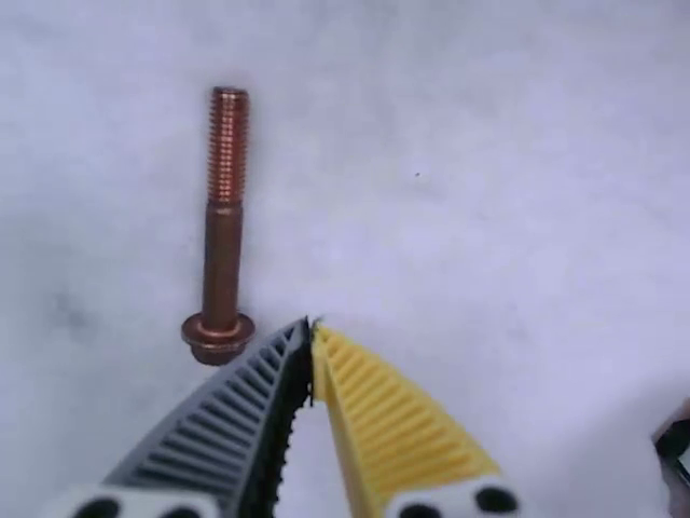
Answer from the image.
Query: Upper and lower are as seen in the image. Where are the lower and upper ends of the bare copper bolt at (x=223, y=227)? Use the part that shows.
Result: (x=216, y=364) and (x=230, y=87)
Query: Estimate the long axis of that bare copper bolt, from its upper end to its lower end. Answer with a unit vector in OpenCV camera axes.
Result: (-0.15, 0.90, 0.41)
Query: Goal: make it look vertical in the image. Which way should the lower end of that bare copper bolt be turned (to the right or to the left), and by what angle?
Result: Turn it 3° to the right.
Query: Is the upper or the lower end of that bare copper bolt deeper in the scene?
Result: The lower end.
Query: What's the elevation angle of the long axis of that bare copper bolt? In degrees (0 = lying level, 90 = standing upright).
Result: 2°.
